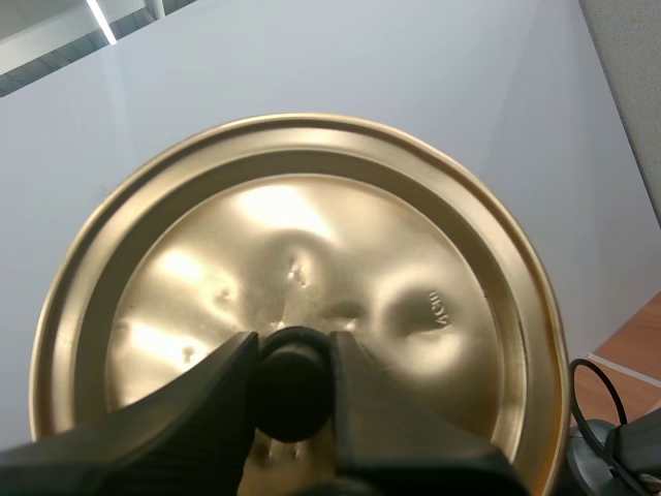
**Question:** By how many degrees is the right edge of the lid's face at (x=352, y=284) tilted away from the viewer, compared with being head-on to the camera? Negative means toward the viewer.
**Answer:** -1

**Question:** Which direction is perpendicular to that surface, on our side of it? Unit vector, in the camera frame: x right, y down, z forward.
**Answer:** x=-0.08, y=-0.14, z=-0.99

